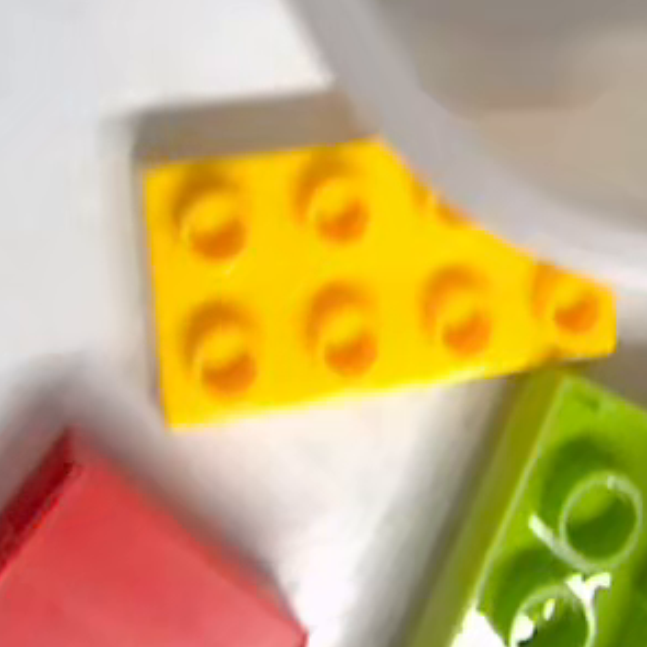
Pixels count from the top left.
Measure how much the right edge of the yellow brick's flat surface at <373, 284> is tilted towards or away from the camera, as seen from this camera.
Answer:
Away by 18°
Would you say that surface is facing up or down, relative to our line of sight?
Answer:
Down
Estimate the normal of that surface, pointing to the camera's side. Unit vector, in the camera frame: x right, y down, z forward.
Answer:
x=0.27, y=0.19, z=-0.95
